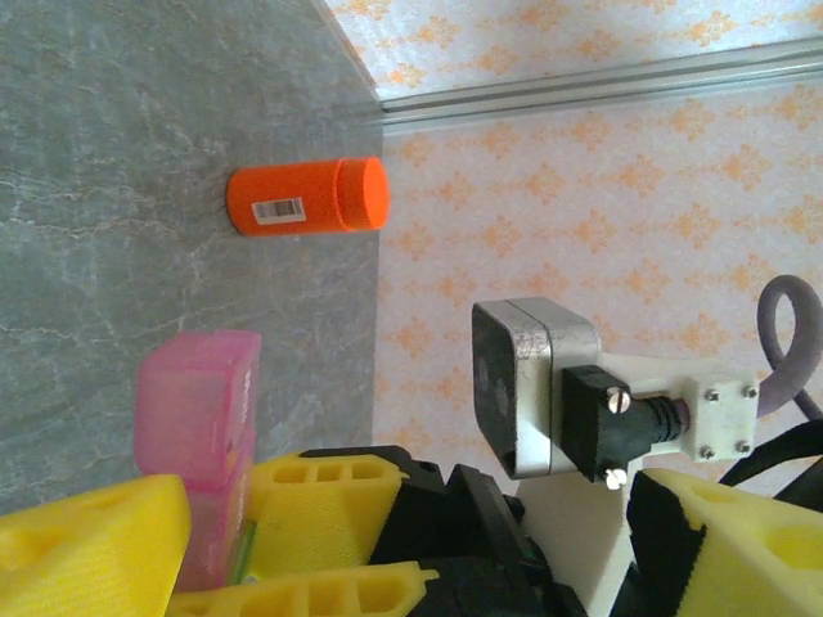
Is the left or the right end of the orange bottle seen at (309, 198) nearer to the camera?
Right.
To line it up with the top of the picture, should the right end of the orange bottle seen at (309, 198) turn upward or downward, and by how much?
Turn it down by 4 degrees.
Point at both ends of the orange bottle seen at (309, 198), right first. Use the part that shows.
(388, 192) and (227, 205)
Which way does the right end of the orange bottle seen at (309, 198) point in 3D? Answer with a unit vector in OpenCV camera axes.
(0.97, -0.01, -0.25)
